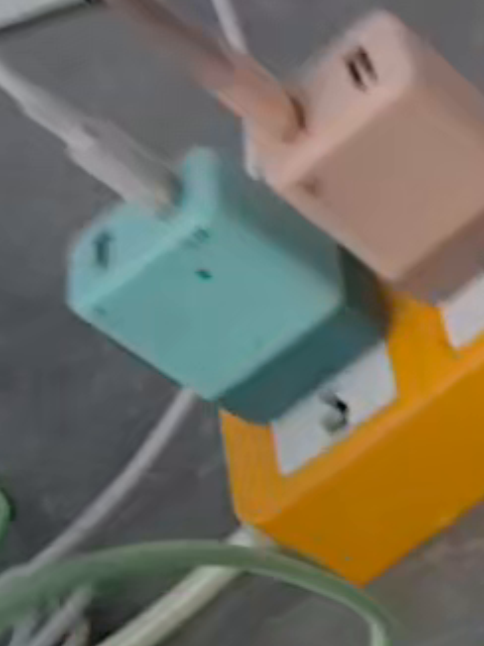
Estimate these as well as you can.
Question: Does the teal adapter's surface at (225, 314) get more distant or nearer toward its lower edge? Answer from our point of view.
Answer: More distant.

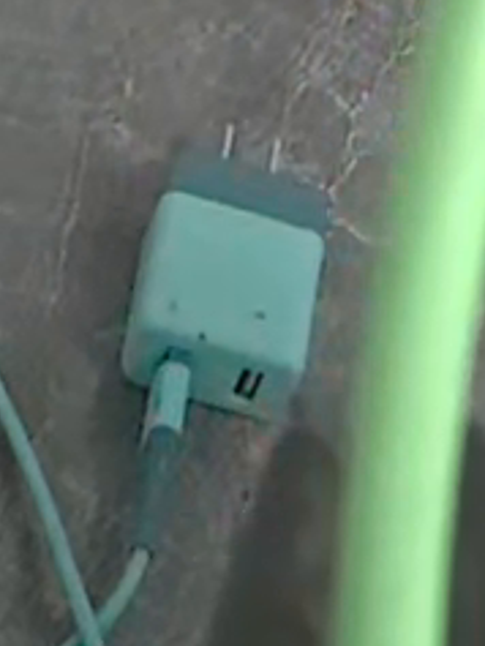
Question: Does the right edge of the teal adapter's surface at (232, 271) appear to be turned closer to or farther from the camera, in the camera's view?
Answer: Farther from the camera.

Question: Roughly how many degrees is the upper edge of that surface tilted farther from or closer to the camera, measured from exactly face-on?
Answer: 27° farther from the camera.

